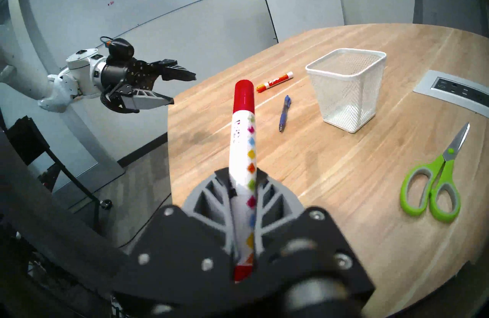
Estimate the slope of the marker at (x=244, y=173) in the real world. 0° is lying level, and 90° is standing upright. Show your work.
Ends: upper (x=244, y=79); lower (x=243, y=281)
Axis, lower to upper (right, down, forward): [0.00, -0.92, 0.39]
Up: [-0.33, -0.69, -0.65]
Result: 22°

